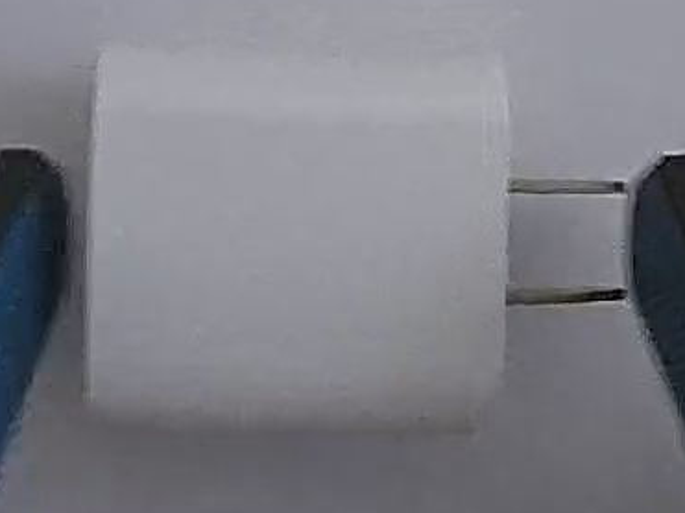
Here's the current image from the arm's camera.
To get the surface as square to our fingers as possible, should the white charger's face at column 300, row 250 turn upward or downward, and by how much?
Turn it 30° down

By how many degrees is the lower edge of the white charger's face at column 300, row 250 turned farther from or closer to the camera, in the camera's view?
4° farther

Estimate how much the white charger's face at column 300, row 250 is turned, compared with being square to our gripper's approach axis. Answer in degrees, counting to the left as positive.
-1

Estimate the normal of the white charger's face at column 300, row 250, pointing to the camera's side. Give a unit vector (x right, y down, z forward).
x=0.02, y=0.08, z=-1.00

